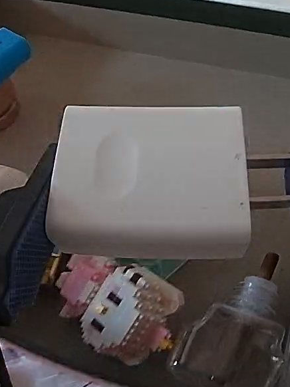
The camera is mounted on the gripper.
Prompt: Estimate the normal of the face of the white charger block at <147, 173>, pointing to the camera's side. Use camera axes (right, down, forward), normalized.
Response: [-0.08, -0.35, -0.93]

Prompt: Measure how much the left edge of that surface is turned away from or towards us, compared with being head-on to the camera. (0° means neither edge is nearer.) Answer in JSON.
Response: {"direction": "away", "degrees": 5}

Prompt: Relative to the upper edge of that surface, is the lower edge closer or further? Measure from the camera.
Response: closer

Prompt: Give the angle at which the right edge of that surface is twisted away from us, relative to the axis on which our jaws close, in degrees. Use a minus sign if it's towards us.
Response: -1

